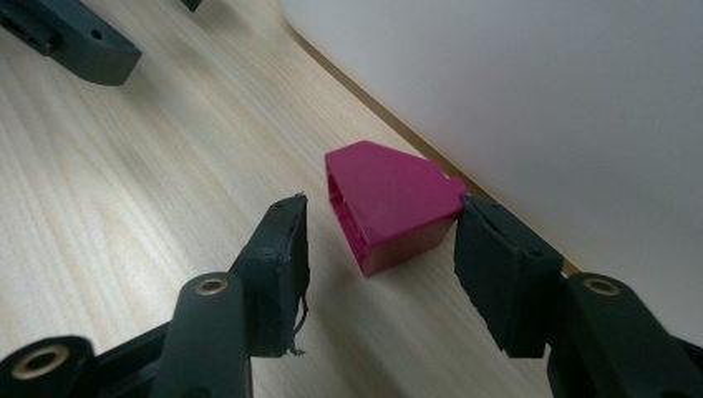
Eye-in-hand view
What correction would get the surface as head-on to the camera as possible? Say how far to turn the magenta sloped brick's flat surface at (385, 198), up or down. Turn it down by 30°
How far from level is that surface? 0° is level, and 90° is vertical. 4°
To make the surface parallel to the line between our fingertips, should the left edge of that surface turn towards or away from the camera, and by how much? Turn it away from the camera by 3°
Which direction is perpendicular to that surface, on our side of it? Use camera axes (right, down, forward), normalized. x=0.06, y=-0.49, z=-0.87
